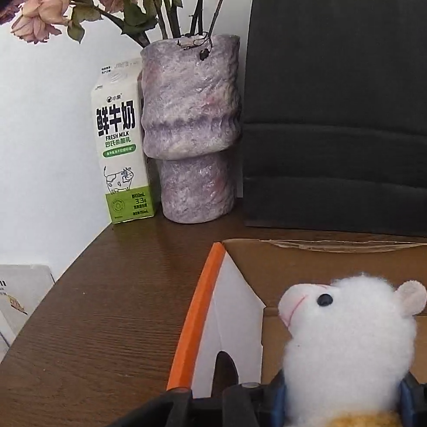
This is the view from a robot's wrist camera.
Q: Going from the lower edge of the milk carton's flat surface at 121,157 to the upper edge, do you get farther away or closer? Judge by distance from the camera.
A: closer
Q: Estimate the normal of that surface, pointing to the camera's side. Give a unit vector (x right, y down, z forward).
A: [-0.04, 0.39, -0.92]
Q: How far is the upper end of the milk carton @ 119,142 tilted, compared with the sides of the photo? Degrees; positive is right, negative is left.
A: -6
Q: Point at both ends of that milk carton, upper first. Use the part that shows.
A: 115,63 and 132,221
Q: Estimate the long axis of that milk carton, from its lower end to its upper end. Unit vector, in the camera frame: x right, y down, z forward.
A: [-0.12, -0.92, -0.37]
